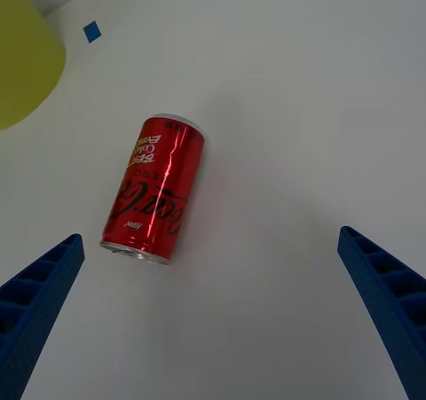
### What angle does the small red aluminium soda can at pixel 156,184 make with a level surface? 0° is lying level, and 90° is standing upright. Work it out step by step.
Ends: lower 132,256; upper 178,116
Axis, upper to lower (right, down, forward): (-0.23, 0.93, -0.28)
Up: (-0.31, -0.35, -0.88)
Result: 0 deg

